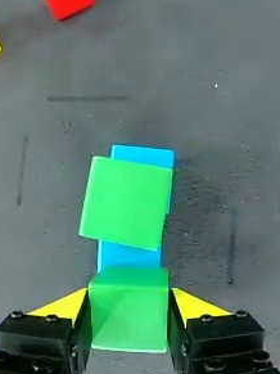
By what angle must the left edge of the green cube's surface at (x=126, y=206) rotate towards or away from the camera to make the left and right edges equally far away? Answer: turn it towards the camera by 5 degrees
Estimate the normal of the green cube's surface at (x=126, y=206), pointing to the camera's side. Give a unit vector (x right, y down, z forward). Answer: (-0.04, -0.04, -1.00)
